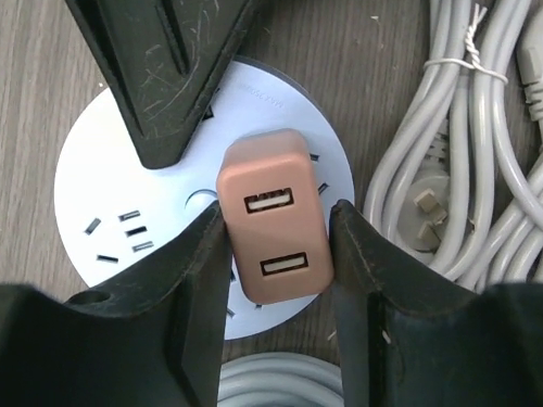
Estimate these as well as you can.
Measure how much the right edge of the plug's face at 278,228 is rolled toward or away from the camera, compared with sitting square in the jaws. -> Toward the camera by 4°
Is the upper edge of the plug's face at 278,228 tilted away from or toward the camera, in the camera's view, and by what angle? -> Toward the camera by 20°
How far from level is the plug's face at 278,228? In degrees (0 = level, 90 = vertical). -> 14°
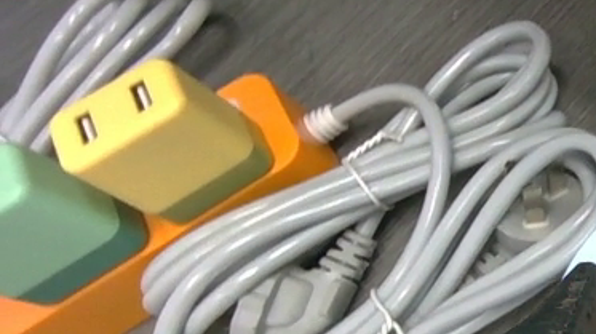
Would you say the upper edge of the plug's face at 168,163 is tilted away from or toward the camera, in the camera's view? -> Toward the camera
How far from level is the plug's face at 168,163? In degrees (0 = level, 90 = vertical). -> 86°
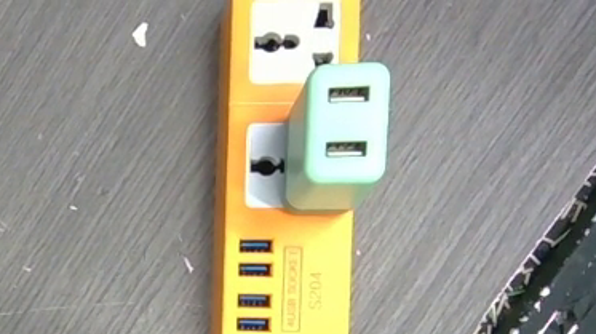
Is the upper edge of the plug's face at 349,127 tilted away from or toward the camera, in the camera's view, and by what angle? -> Away from the camera by 19°
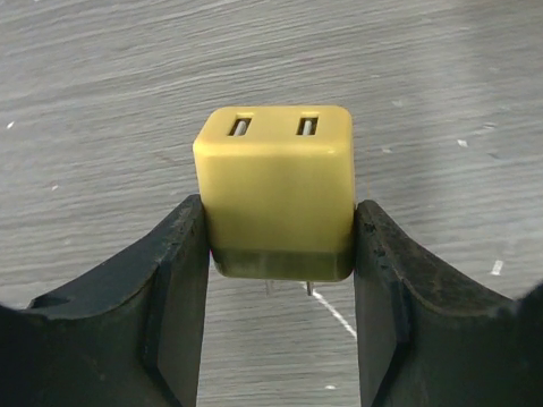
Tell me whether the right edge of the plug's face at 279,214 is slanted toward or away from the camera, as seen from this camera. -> Toward the camera
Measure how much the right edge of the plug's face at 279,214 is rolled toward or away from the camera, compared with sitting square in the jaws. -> Toward the camera by 9°
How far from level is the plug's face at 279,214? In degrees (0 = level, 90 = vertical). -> 35°
